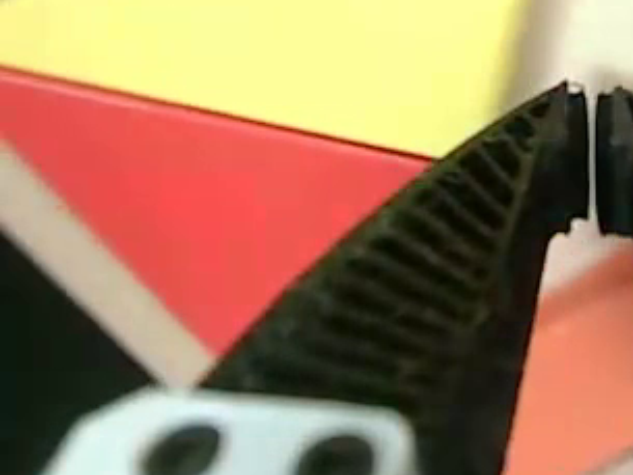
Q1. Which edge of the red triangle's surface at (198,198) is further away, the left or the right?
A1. Left

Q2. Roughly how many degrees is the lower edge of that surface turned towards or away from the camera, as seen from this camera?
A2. 36° away

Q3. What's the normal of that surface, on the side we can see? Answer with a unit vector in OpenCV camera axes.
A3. x=-0.26, y=0.58, z=-0.77

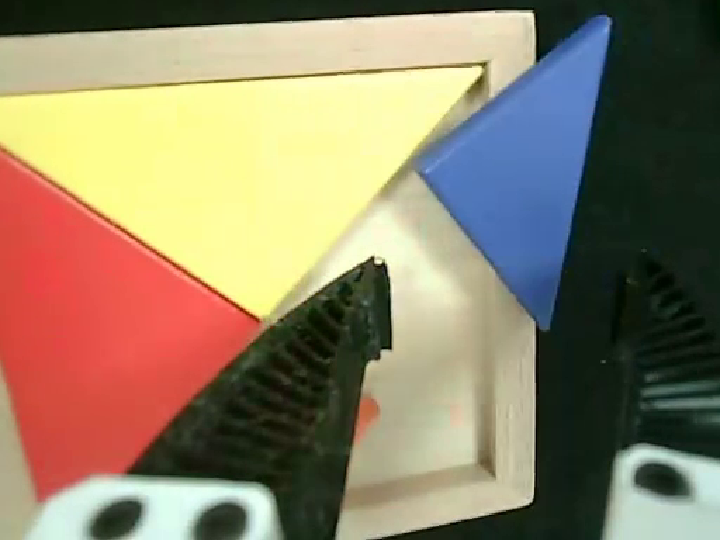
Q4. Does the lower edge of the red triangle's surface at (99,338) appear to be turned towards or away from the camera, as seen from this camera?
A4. Away

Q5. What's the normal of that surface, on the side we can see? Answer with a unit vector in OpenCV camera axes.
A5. x=0.11, y=0.38, z=-0.92

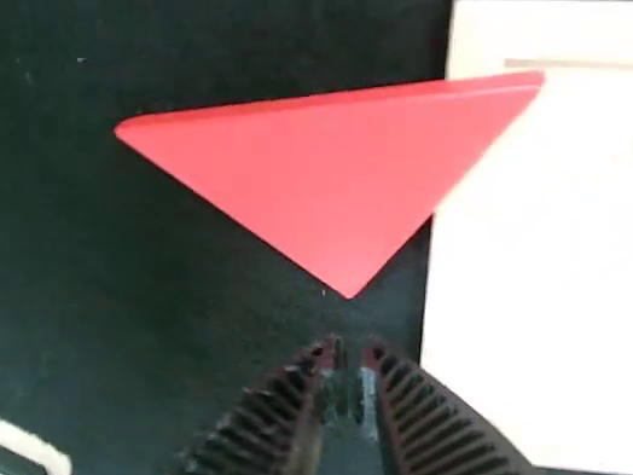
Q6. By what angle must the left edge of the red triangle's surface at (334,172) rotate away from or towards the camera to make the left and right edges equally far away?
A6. Turn it 11° towards the camera

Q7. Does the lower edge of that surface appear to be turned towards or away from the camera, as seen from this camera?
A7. Away

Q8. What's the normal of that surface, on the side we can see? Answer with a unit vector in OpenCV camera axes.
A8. x=-0.20, y=0.47, z=-0.86

